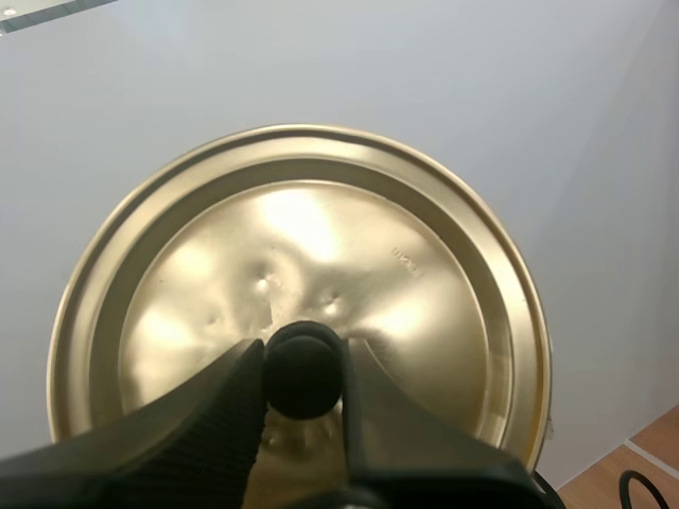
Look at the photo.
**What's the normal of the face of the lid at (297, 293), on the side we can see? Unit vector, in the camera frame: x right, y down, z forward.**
[-0.03, -0.08, -1.00]

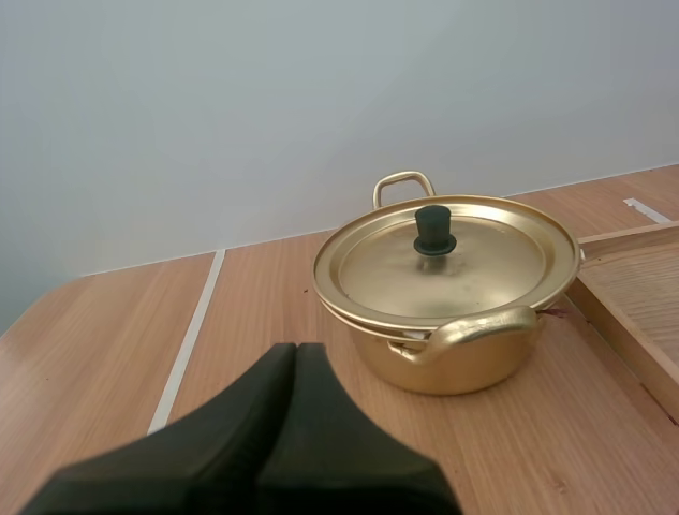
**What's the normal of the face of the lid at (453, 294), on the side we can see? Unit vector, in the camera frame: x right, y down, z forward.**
[-0.22, -0.86, -0.47]

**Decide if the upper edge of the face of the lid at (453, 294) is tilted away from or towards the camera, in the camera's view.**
away

